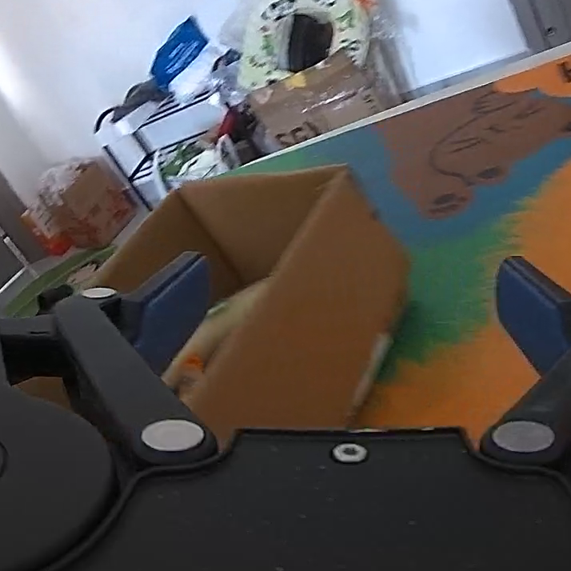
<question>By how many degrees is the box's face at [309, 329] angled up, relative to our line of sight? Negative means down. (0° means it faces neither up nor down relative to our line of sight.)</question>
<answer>0</answer>
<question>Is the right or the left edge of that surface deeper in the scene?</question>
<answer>the right edge</answer>
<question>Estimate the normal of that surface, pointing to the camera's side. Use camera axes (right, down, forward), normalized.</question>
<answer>(0.67, -0.04, -0.74)</answer>
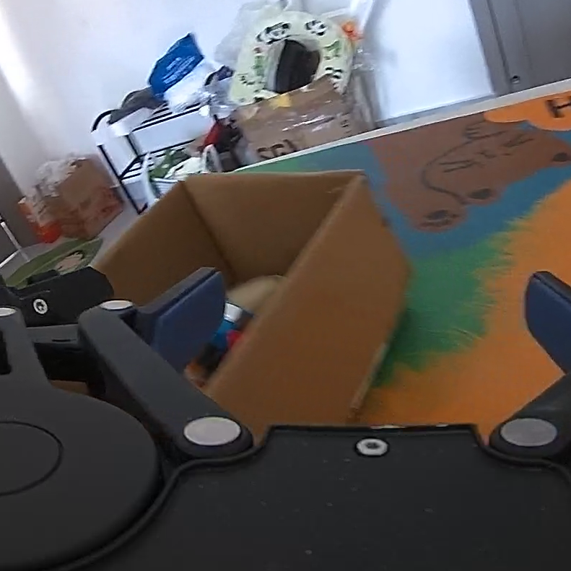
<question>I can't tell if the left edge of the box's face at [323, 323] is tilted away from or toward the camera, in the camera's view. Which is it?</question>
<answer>toward the camera</answer>
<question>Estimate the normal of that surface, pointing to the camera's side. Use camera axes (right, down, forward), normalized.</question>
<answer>(0.72, 0.00, -0.70)</answer>
